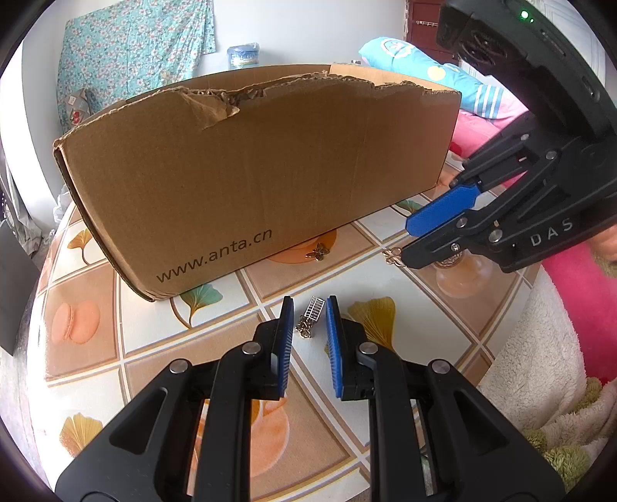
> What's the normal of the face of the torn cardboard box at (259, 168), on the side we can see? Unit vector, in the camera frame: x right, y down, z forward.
[0.53, 0.64, -0.55]
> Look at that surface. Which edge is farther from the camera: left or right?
Right
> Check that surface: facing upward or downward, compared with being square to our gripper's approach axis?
Down
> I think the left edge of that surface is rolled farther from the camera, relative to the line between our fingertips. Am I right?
No
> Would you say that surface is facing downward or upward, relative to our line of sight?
Down
